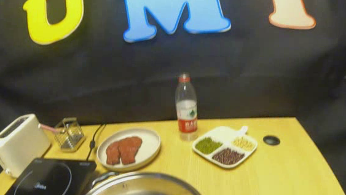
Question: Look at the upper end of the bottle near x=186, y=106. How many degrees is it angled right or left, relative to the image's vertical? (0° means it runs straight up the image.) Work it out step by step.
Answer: Ends: upper x=183, y=72; lower x=189, y=140
Result: Left by 5 degrees

